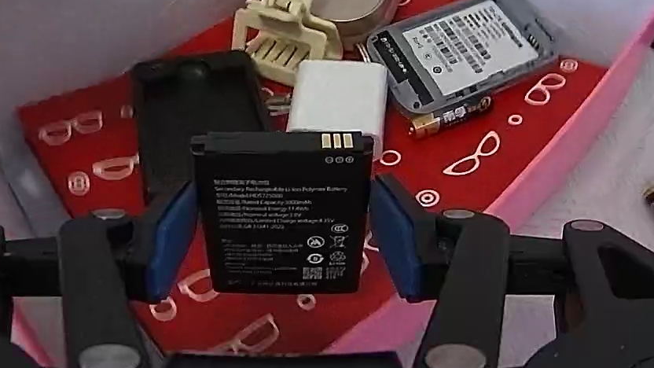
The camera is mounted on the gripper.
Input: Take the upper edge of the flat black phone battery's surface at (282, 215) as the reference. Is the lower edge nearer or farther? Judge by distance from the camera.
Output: Farther
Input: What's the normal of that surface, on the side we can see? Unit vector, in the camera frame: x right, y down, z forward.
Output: (0.04, 0.50, -0.86)
